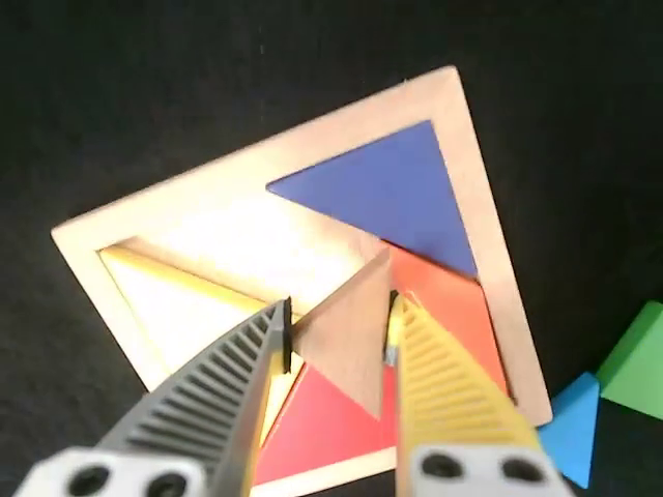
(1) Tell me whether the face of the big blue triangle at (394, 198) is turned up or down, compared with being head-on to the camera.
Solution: Down
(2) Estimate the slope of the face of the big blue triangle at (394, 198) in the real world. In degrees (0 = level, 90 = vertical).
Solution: 3 deg
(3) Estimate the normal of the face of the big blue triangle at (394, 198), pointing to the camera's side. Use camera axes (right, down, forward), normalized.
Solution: [-0.03, 0.39, -0.92]
